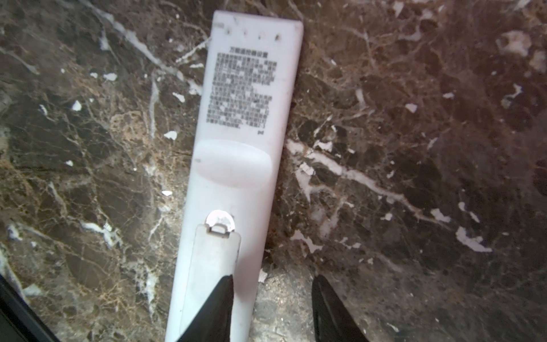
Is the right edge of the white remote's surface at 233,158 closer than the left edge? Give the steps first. Normal (right, down, forward): [-0.08, 0.01, -1.00]
Result: yep
